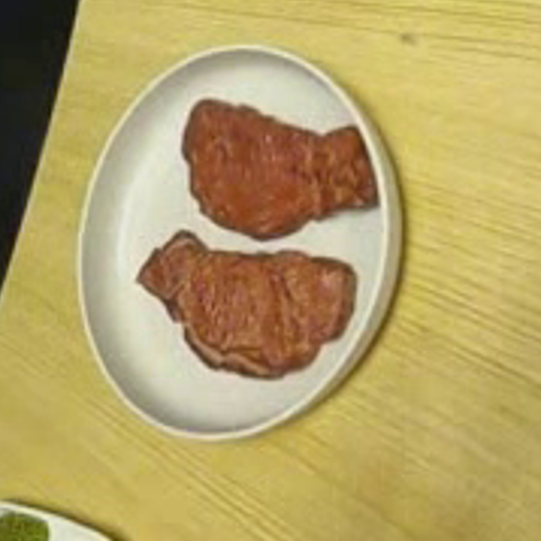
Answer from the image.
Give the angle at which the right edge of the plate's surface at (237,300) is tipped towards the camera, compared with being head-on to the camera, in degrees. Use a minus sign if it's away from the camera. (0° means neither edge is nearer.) 40
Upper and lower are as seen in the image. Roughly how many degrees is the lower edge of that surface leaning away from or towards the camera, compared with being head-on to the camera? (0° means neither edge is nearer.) 6 deg towards the camera.
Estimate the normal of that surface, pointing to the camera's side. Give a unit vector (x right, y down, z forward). [-0.62, -0.10, -0.78]
